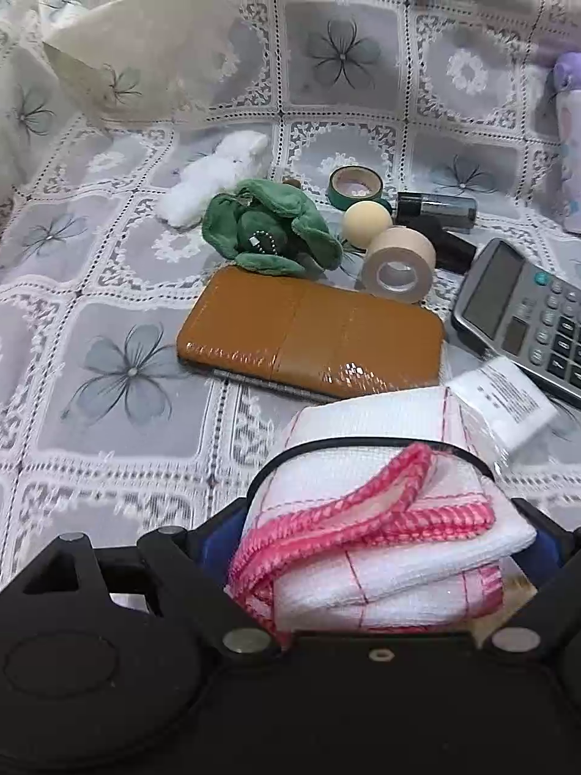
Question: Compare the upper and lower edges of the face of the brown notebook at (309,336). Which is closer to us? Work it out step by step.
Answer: Normal (right, down, forward): (0.00, -0.53, -0.85)
Result: lower

